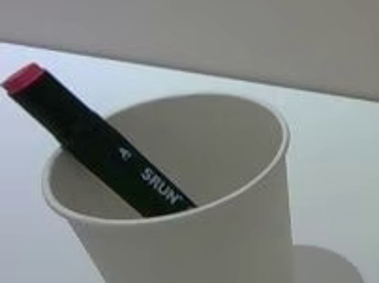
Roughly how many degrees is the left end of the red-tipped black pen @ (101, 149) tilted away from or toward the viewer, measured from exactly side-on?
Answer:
Toward the viewer by 8 degrees.
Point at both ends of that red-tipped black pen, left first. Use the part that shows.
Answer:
(15, 73) and (180, 219)
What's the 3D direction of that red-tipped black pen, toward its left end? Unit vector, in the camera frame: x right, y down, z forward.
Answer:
x=-0.67, y=-0.72, z=-0.19
